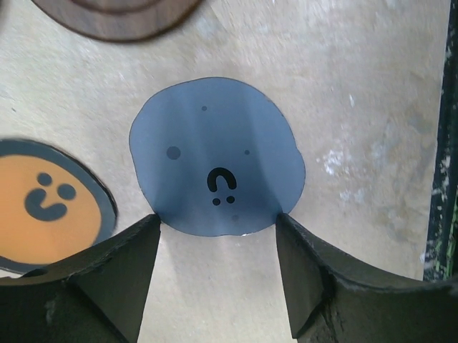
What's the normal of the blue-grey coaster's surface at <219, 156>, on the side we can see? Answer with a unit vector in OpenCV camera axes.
x=-0.01, y=0.35, z=-0.94

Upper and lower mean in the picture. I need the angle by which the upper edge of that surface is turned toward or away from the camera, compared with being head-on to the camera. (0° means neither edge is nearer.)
Toward by 18 deg.

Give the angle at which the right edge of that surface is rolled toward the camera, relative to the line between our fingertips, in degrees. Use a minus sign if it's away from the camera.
1

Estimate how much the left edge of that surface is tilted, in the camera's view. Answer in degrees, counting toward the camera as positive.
-3

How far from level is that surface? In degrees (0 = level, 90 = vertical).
0 deg.

